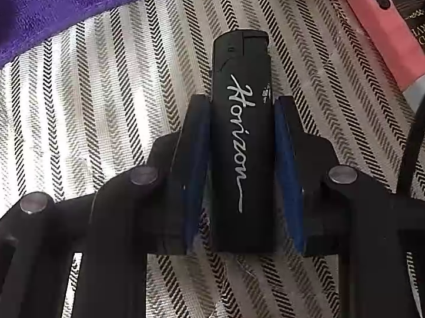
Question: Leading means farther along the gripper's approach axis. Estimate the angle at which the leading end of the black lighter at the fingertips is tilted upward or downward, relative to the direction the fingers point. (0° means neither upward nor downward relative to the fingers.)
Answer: 45° upward

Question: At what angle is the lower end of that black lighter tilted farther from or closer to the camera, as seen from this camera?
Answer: 10° closer to the camera

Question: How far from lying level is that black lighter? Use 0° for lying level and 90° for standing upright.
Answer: 4°

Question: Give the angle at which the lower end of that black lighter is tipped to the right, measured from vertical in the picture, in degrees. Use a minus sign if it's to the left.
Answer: 1

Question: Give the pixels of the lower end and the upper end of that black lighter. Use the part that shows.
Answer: (243, 255) and (240, 29)

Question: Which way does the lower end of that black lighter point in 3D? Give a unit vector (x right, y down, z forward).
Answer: (-0.01, 0.99, -0.11)

